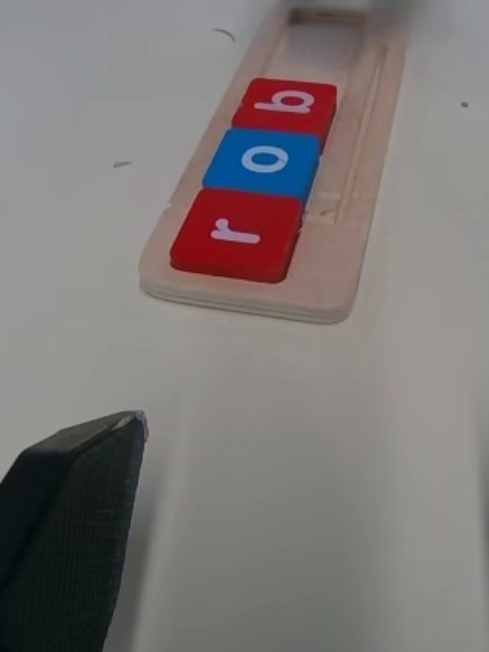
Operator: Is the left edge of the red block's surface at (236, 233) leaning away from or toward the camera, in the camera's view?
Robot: Away from the camera.
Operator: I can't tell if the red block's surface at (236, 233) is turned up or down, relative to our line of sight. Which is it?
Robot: Up.
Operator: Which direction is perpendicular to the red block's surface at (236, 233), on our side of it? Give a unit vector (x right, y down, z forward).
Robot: (-0.10, -0.59, -0.80)
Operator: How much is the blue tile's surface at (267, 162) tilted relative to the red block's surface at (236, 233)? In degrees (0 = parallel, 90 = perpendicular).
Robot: 2 degrees.
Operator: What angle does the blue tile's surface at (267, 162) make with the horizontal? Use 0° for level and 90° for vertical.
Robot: 1 degree.
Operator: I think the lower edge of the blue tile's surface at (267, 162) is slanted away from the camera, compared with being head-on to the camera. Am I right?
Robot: No.
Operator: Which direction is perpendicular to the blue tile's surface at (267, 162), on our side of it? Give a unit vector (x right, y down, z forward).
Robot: (-0.07, -0.62, -0.78)
